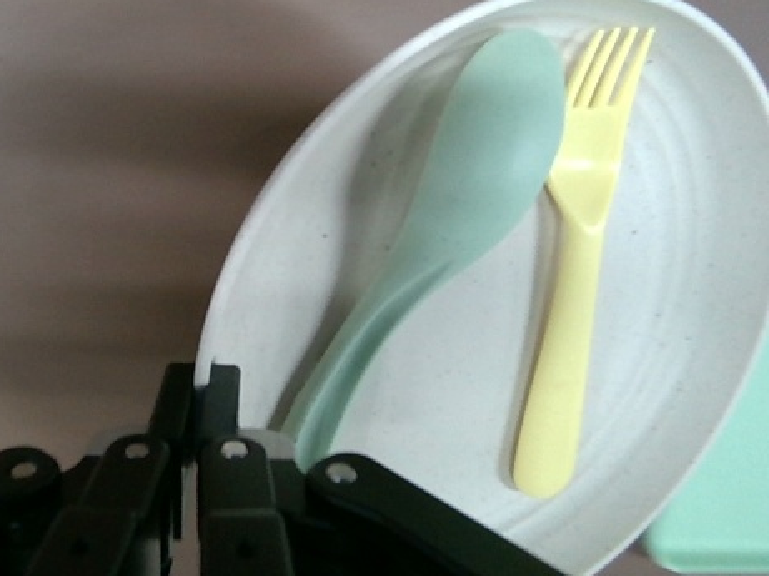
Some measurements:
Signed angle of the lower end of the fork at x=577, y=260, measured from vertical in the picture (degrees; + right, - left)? -8
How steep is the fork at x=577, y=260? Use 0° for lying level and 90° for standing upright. 5 degrees
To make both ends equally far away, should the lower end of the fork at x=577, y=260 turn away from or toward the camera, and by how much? turn it 25 degrees toward the camera
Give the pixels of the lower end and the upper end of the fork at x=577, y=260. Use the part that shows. x=545, y=500 and x=608, y=26
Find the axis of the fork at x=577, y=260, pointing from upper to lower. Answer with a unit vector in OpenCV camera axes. [-0.05, 0.90, 0.44]
